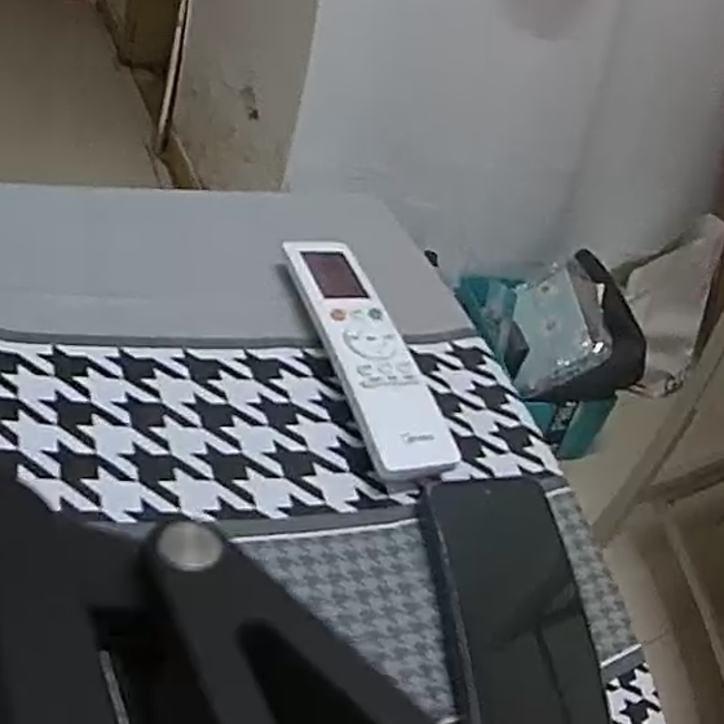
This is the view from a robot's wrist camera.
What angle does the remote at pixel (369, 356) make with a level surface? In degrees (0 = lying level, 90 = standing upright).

1 deg

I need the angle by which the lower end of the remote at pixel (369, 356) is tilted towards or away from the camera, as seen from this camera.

towards by 42 deg

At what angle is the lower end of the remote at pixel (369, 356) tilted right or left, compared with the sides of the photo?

right by 26 deg

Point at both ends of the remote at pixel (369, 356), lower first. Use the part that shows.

(426, 483) and (303, 231)

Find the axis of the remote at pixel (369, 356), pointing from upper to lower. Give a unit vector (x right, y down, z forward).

(0.37, 0.67, -0.64)

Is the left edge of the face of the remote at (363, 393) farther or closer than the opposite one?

closer

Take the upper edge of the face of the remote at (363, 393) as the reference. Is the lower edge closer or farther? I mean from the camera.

closer

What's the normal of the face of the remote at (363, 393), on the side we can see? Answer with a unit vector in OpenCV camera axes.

(0.33, -0.74, -0.58)

